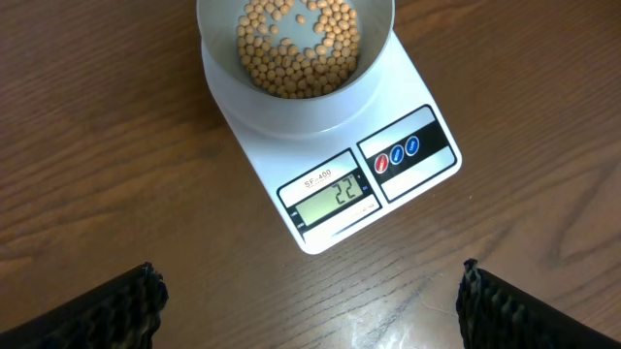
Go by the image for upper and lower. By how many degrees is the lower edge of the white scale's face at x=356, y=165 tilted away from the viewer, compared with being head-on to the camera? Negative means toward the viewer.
1
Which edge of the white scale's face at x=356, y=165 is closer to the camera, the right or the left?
left
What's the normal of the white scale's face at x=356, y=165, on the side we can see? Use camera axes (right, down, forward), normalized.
x=0.08, y=0.04, z=-1.00
